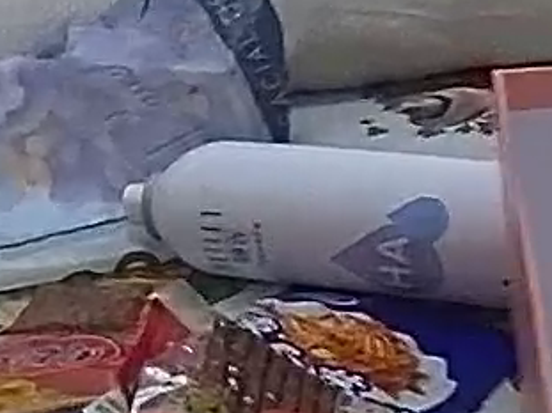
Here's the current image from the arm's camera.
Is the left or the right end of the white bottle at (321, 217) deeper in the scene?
the left end
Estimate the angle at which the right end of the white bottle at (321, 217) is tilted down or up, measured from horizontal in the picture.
6° down
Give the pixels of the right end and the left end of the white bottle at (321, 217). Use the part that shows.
(517, 239) and (124, 201)
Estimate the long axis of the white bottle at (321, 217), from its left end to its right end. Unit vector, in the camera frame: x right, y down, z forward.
[0.89, 0.07, -0.45]
